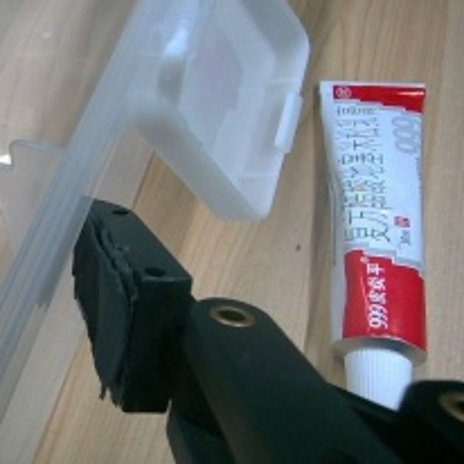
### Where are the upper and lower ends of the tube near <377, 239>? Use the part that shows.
<370, 72> and <384, 406>

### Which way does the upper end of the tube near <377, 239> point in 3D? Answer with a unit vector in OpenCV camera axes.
x=0.09, y=-0.80, z=0.60

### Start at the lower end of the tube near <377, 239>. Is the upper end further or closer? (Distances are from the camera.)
Further.

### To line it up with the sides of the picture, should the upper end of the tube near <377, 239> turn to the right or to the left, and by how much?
Turn it 2 degrees to the right.

